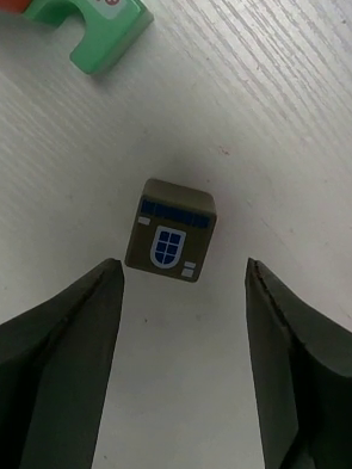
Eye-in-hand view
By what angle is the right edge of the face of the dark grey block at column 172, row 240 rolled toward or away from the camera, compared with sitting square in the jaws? Away from the camera by 2 degrees.
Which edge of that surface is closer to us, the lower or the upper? The upper edge.
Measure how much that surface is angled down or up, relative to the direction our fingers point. Up by 33 degrees.
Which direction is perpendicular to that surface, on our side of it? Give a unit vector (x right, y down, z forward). x=-0.03, y=0.33, z=-0.94
